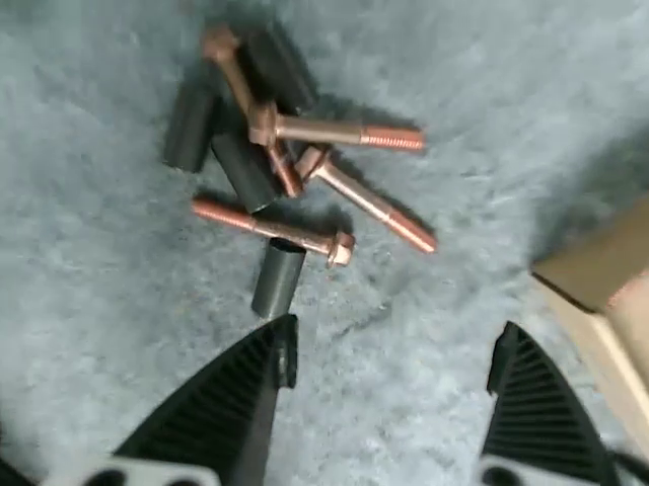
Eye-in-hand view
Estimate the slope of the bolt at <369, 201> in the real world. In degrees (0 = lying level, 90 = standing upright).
6°

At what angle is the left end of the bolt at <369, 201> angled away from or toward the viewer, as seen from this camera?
15° toward

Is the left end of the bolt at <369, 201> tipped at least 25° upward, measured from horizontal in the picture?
yes

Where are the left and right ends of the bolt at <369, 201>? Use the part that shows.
<303, 154> and <435, 248>

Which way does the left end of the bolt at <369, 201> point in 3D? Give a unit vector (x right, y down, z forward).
[-0.81, -0.54, -0.22]

